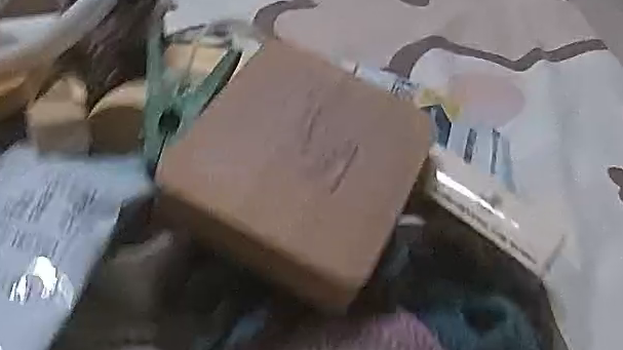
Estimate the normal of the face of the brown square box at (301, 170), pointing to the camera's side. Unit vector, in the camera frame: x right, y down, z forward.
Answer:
(0.23, -0.60, -0.77)
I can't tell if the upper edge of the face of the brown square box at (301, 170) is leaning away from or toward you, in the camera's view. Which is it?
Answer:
Away
